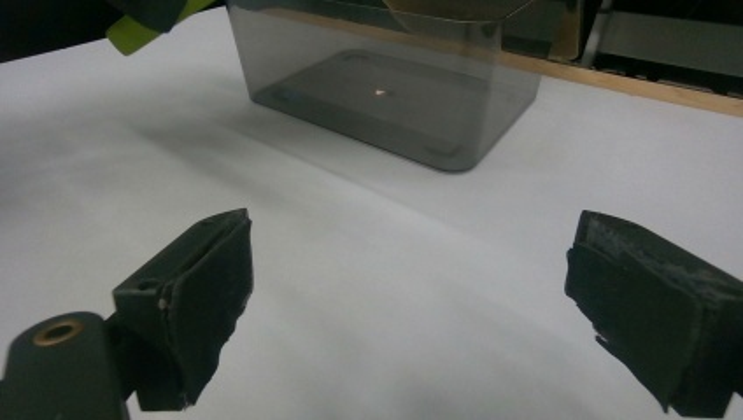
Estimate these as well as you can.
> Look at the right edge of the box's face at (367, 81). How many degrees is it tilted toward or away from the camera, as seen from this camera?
toward the camera by 39 deg
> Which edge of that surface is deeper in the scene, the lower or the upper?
the lower edge
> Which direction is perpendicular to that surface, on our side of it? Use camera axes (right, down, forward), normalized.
x=-0.58, y=0.55, z=-0.60
